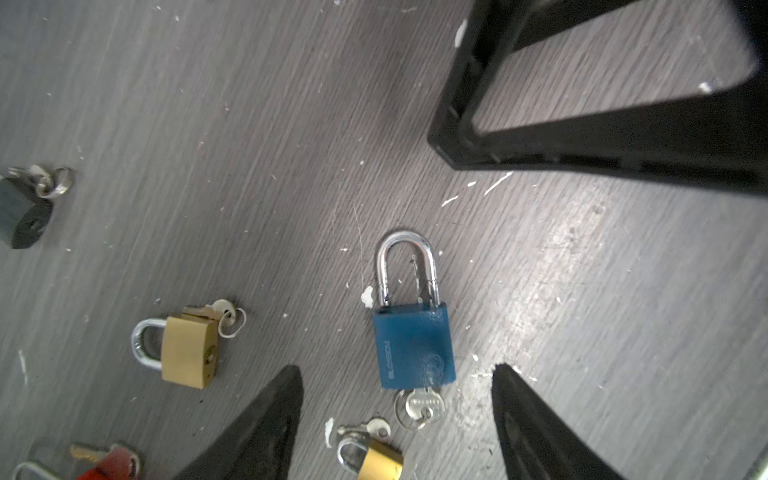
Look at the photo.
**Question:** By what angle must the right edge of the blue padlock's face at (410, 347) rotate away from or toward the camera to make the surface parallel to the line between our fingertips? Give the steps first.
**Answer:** Normal (right, down, forward): x=-0.16, y=0.06, z=-0.98
Line between the fingertips: x=1.00, y=0.00, z=-0.02
Result: turn it away from the camera by 8°

